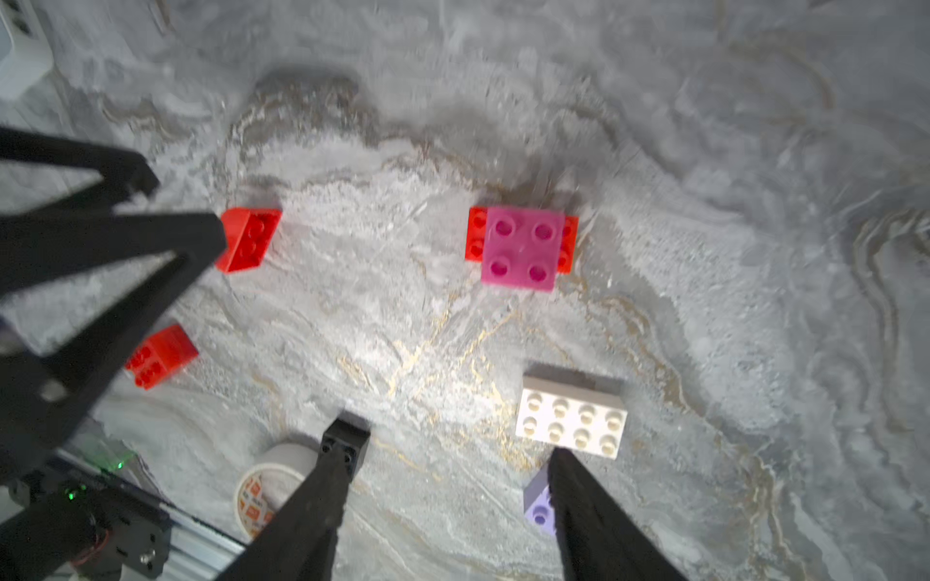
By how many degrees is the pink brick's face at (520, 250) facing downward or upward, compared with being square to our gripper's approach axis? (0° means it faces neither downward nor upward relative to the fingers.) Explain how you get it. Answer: Normal (right, down, forward): [-0.14, 0.22, -0.97]
Fingers: [-0.03, -0.46, 0.89]
Result: 14 degrees up.
